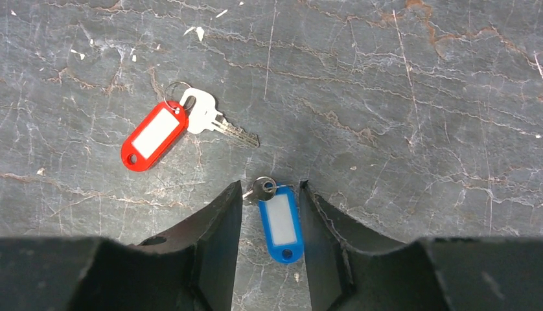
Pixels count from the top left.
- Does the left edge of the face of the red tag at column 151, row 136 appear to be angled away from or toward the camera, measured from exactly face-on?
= away
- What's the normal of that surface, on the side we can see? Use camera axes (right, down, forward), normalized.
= x=-0.09, y=-0.02, z=-1.00
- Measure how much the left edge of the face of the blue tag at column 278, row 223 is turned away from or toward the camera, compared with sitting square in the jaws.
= 1 deg toward
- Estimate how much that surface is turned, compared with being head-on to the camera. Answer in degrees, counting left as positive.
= -2
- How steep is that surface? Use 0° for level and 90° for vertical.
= 3 deg
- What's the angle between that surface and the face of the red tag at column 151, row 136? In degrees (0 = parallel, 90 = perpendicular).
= 5 deg
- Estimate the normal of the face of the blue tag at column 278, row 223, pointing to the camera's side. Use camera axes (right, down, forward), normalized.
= x=0.00, y=-0.02, z=-1.00
